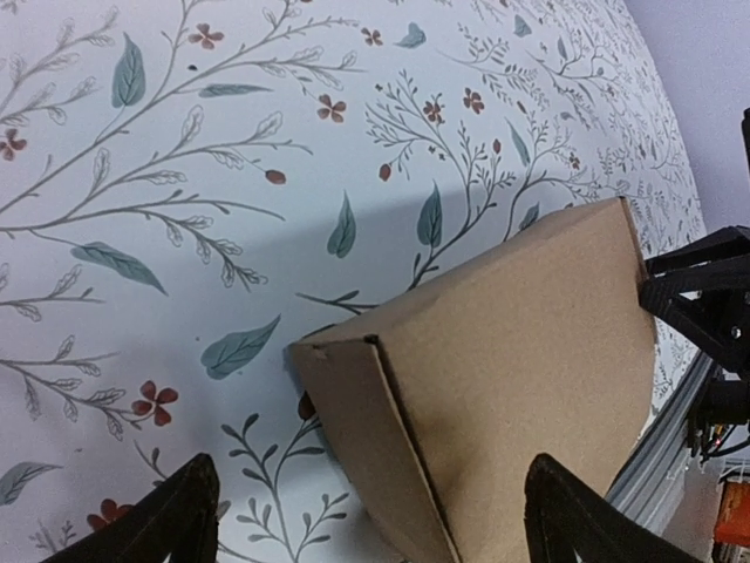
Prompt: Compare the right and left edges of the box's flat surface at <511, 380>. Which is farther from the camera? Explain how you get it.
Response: Normal (right, down, forward): (0.53, -0.13, -0.83)
Result: right

